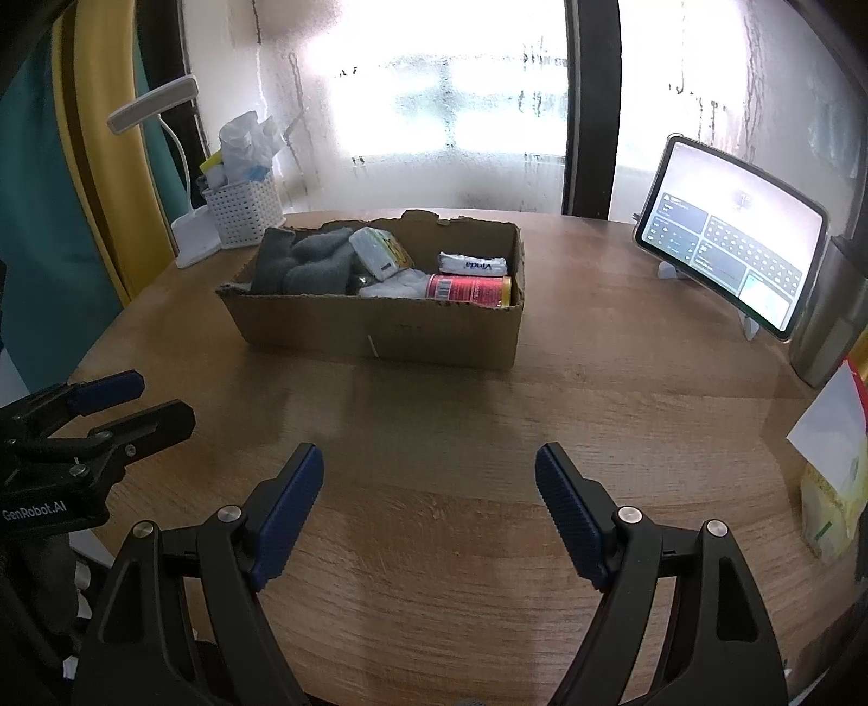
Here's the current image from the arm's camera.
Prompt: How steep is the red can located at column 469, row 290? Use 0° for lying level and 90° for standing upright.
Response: 1°

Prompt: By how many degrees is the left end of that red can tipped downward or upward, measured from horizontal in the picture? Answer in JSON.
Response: {"direction": "up", "degrees": 6}

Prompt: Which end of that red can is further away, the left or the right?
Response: left

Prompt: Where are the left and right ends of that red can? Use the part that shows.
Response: column 427, row 286 and column 511, row 294

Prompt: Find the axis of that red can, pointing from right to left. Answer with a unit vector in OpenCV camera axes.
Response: x=-0.97, y=-0.13, z=0.23

